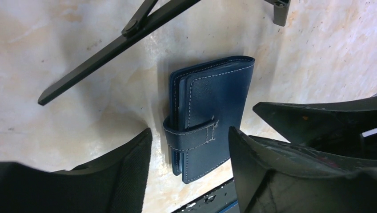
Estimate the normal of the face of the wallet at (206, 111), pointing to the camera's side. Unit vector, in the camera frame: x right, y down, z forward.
x=0.55, y=0.43, z=-0.72
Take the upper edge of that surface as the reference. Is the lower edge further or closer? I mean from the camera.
Further.
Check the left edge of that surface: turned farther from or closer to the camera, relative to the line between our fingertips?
Closer.
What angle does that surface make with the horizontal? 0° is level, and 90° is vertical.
2 degrees.
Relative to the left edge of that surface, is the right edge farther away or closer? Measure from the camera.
Farther away.
